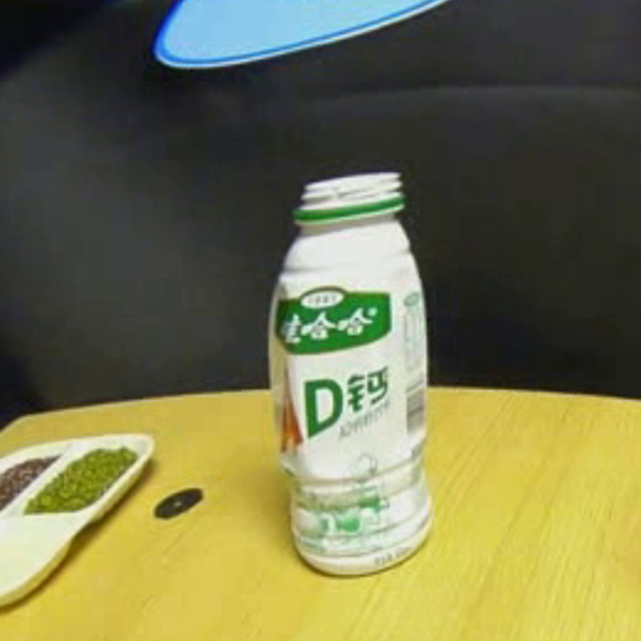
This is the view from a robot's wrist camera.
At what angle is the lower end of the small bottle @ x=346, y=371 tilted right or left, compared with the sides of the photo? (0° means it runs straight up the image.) 2 deg right
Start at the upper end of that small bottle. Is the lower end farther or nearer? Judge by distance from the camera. farther
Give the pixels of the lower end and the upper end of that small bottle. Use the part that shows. x=368, y=571 and x=351, y=177
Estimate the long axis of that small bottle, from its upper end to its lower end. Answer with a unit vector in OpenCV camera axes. (0.11, 0.98, 0.17)
